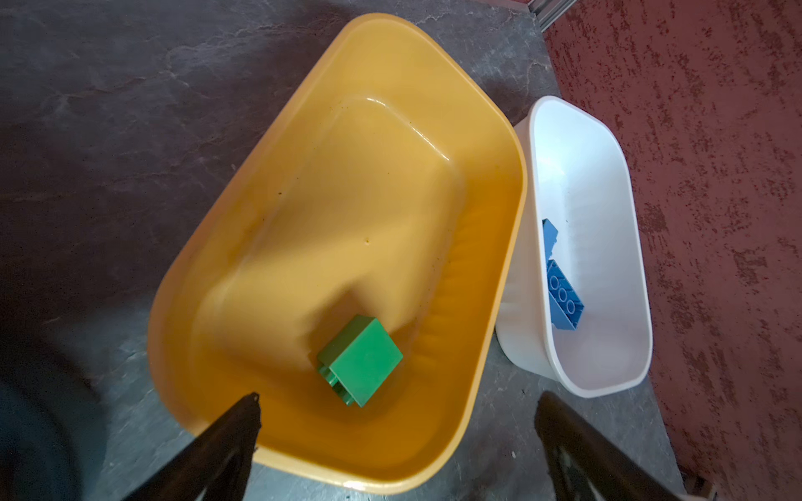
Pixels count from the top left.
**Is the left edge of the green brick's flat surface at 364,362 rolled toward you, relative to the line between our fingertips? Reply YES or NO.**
YES

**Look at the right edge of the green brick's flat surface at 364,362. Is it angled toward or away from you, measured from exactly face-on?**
Away

